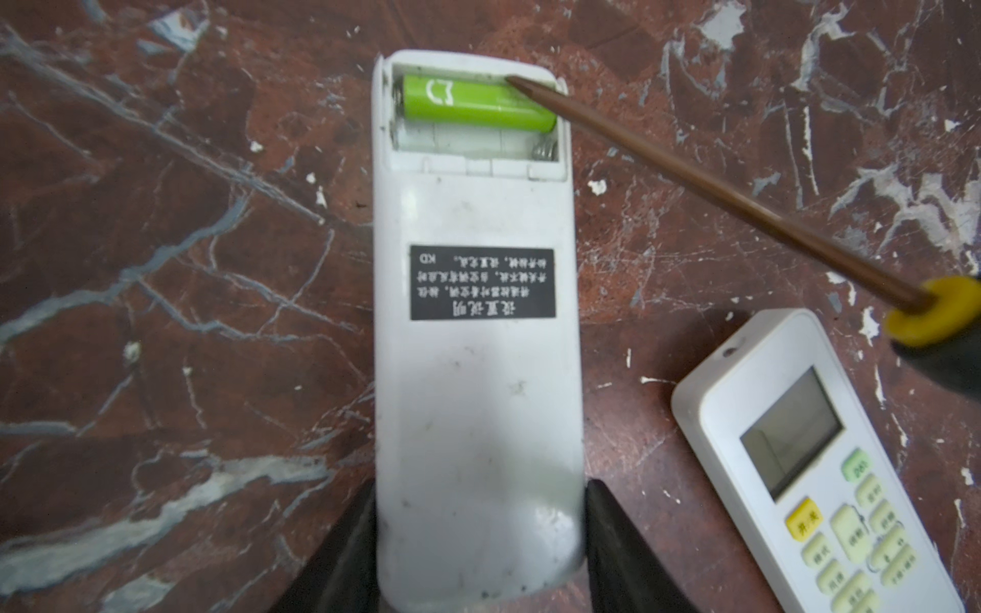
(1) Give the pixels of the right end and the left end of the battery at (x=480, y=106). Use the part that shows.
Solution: (x=556, y=117) and (x=400, y=93)
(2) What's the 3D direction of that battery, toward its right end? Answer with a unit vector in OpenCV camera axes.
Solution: x=0.98, y=0.05, z=0.18
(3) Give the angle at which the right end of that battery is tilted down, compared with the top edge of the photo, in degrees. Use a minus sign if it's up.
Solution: 9
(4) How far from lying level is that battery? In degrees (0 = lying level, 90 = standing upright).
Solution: 2 deg
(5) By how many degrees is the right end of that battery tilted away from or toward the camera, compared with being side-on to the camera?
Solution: 6 deg away
